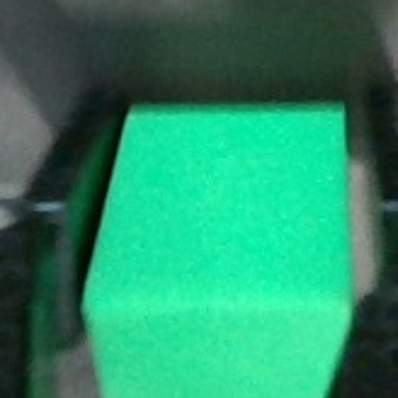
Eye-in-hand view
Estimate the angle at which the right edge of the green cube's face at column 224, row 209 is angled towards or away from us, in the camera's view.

towards by 4 degrees

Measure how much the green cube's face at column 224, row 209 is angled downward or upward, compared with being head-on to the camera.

up by 45 degrees

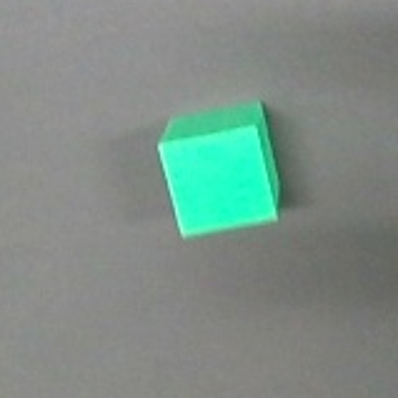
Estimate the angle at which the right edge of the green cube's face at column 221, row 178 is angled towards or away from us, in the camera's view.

towards by 9 degrees

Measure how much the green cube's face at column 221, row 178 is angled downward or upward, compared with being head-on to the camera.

down by 18 degrees

